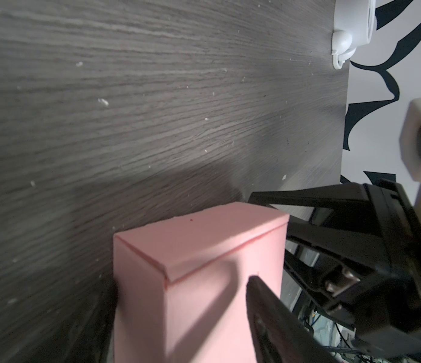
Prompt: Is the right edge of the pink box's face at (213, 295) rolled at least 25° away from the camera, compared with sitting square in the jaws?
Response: Yes

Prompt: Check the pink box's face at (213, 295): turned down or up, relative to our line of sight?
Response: Down

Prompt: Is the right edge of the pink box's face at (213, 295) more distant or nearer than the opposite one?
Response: More distant

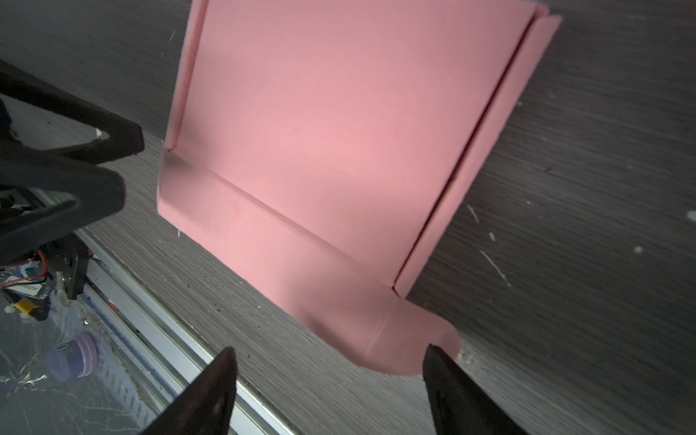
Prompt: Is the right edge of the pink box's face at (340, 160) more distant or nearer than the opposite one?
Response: Nearer

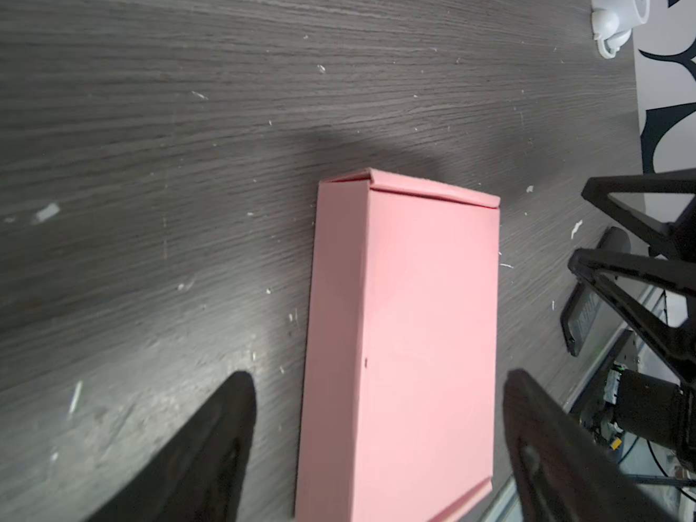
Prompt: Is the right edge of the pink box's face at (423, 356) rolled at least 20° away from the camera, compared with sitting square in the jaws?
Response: Yes

